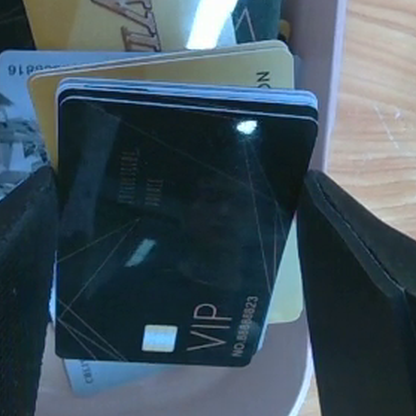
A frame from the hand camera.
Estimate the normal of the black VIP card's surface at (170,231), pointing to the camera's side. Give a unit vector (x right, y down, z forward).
(0.06, 0.65, -0.76)
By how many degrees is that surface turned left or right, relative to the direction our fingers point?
4 deg right.
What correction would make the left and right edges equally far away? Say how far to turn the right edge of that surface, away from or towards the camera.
Turn it 1 deg towards the camera.
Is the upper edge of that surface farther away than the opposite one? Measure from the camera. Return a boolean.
False
